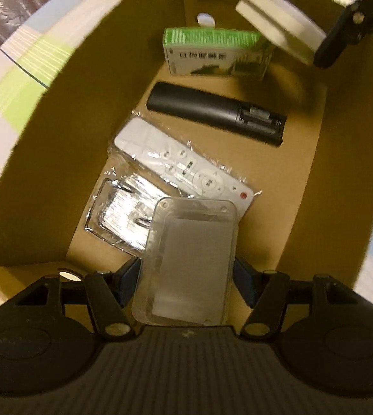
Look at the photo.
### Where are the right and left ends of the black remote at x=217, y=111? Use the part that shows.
x=284, y=134 and x=148, y=95

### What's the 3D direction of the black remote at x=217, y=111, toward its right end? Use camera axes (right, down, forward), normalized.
[0.95, 0.30, -0.09]

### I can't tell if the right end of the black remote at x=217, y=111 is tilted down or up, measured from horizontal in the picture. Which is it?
down

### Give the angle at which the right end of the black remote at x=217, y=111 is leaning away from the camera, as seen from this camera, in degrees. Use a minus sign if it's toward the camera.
-5

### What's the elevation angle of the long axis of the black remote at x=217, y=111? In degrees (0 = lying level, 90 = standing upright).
1°

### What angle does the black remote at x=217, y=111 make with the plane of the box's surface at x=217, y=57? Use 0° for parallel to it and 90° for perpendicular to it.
16°

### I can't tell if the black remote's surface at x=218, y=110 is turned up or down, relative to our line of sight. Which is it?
up

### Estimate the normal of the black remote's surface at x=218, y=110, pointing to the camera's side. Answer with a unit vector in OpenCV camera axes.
[-0.05, -0.09, -0.99]

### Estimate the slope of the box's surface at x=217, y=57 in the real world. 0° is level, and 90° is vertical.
89°

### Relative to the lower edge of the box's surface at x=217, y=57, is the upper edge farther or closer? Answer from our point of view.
closer

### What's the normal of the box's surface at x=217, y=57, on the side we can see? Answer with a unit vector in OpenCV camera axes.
[-0.05, 0.99, -0.12]

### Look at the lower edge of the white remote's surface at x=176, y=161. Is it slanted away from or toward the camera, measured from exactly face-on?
toward

